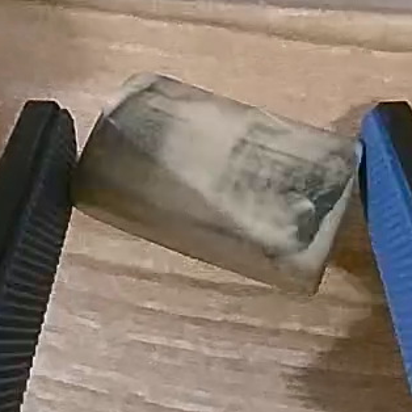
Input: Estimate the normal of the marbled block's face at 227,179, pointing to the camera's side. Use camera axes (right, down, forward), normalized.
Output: (-0.02, -0.34, -0.94)
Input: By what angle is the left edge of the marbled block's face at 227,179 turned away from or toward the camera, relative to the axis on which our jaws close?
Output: Away by 1°.
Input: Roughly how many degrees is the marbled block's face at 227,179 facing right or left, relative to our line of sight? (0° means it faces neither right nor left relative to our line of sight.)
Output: 0°.
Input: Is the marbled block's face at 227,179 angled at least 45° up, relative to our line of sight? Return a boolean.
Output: False
